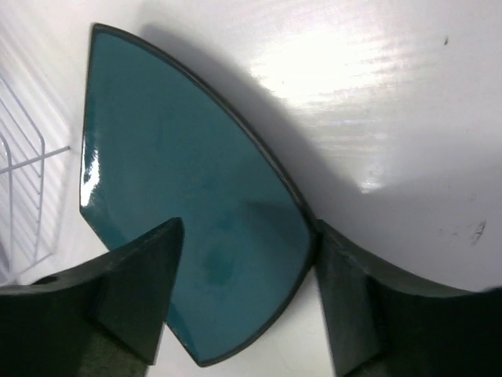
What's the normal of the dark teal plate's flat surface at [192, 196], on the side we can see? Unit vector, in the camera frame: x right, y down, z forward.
(-0.58, 0.33, -0.74)
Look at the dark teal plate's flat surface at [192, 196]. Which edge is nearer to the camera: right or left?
the right edge
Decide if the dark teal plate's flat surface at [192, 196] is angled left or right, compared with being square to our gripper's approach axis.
left
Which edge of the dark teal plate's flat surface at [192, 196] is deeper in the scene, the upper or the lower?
the lower edge
